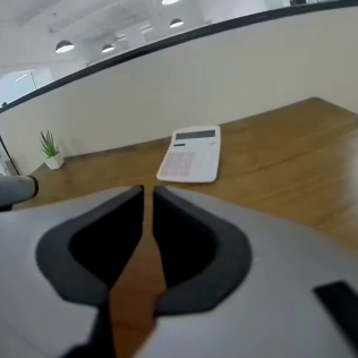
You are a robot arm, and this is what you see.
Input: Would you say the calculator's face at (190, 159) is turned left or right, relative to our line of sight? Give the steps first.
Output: Normal (right, down, forward): (-0.29, -0.58, -0.77)
Result: left
